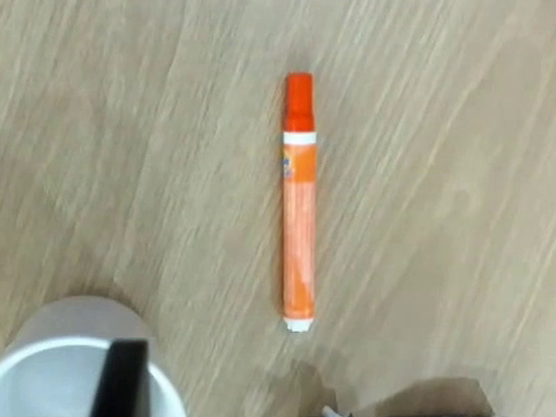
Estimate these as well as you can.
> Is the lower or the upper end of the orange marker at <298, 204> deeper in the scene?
Lower.
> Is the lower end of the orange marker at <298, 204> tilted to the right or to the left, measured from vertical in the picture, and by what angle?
0°.
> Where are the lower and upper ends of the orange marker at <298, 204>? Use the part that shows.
<298, 332> and <299, 73>
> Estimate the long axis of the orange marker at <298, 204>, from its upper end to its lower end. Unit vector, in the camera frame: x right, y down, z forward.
[0.01, 0.97, 0.23]
